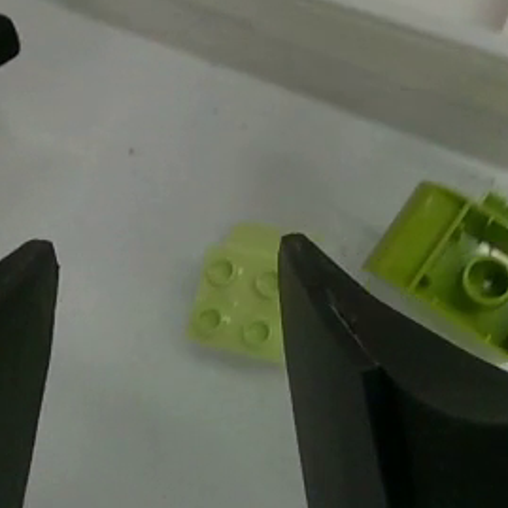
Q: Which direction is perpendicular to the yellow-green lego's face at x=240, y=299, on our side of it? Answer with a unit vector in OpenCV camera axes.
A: [-0.17, -0.18, -0.97]
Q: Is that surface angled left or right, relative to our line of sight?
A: left
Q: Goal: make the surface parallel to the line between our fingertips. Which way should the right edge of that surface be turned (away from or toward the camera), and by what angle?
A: turn it away from the camera by 14 deg
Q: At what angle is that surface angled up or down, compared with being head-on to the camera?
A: up by 7 deg
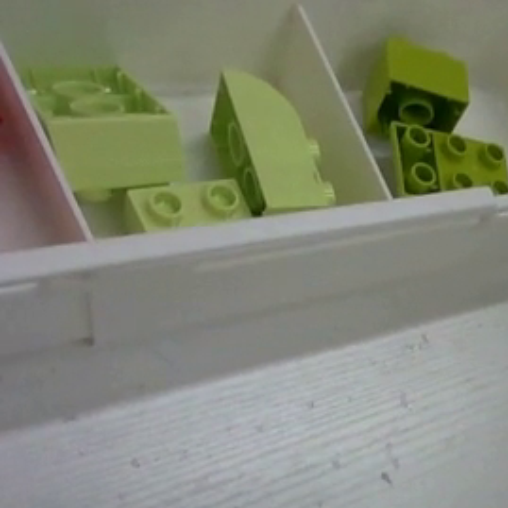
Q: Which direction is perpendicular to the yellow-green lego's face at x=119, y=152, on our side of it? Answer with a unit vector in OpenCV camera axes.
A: [0.38, 0.37, -0.85]
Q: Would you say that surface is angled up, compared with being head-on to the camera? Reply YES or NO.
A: NO
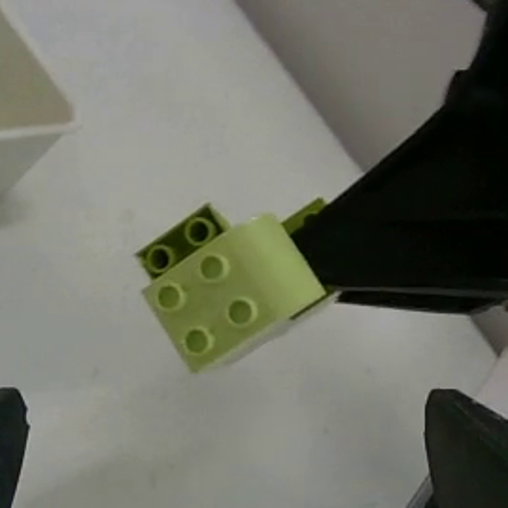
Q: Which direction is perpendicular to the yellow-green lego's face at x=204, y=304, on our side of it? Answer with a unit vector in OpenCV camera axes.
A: [-0.26, -0.14, -0.95]
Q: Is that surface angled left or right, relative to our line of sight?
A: left
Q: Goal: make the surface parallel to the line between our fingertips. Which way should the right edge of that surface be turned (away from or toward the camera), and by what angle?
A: turn it away from the camera by 14 deg
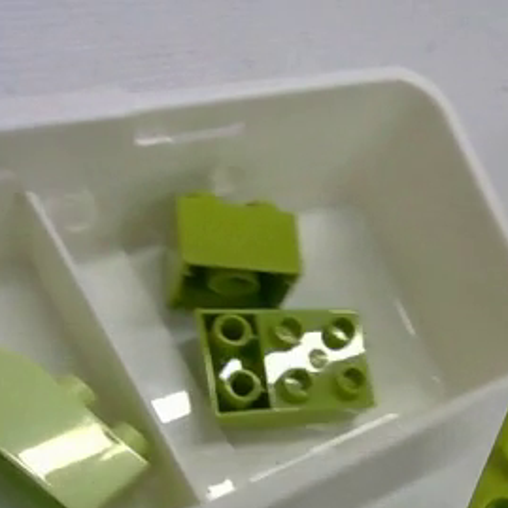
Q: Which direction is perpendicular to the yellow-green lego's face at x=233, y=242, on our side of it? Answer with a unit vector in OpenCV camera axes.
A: [0.24, -0.38, -0.90]
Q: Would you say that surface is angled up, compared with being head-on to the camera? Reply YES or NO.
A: YES
